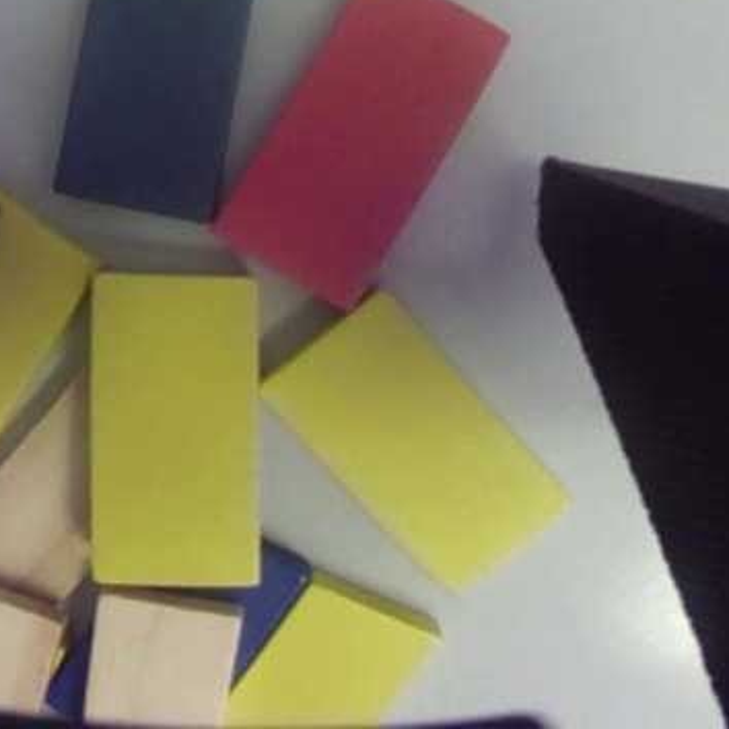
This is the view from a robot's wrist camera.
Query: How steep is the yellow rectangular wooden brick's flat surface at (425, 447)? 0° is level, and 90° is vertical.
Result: 1 deg
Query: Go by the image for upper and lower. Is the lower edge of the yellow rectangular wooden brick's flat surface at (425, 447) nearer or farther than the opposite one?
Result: farther
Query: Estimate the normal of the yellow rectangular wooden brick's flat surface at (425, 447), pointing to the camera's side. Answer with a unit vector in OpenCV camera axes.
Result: [0.03, 0.23, -0.97]
